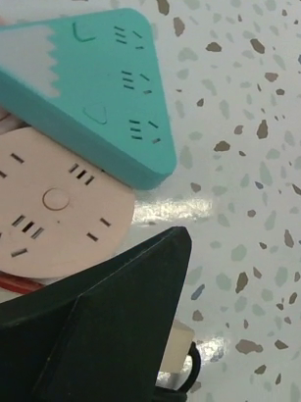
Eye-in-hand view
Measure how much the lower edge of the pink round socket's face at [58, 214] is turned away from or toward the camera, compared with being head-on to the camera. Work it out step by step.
Normal (right, down, forward): [0.39, -0.15, -0.91]
Result: toward the camera by 8°
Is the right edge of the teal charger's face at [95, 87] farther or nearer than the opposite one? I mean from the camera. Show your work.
Normal (right, down, forward): [0.47, -0.33, -0.82]
Result: farther
